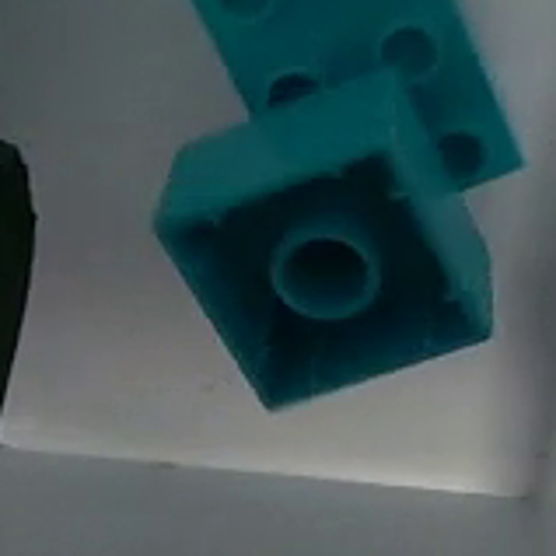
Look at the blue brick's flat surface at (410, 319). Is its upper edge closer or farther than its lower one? closer
